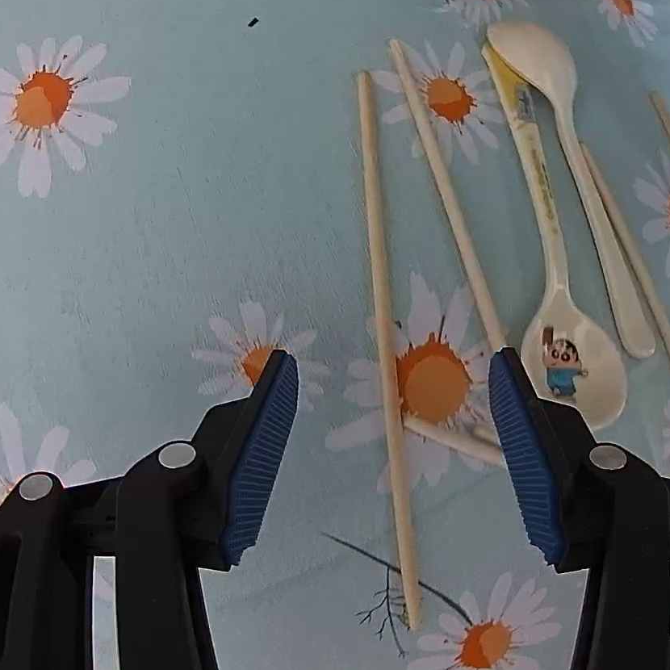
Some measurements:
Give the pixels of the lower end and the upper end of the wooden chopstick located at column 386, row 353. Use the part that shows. column 415, row 629 and column 362, row 72
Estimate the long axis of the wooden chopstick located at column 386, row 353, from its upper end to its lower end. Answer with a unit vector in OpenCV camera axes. [0.08, 1.00, -0.05]
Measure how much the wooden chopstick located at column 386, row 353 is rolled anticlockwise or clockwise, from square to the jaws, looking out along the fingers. 6 degrees anticlockwise
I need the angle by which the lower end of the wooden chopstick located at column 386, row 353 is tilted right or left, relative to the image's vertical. 5 degrees right
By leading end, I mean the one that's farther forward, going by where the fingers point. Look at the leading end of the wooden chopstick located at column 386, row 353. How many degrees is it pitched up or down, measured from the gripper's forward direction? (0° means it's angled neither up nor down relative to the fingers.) 61 degrees up
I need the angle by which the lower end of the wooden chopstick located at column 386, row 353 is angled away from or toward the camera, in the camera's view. 1 degree toward
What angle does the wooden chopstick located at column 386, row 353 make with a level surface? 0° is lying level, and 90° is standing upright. 0 degrees
